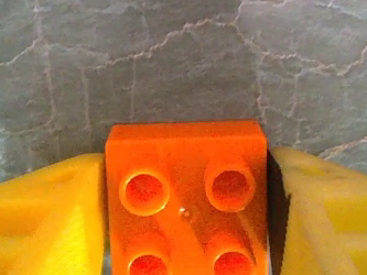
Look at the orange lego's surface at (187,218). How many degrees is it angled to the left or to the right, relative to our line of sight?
1 degree right
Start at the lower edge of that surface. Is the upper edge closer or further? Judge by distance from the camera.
closer
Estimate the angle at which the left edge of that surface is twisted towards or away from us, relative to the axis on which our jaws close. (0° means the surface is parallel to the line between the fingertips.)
2 degrees towards
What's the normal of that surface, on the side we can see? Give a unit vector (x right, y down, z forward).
[0.01, 0.28, -0.96]
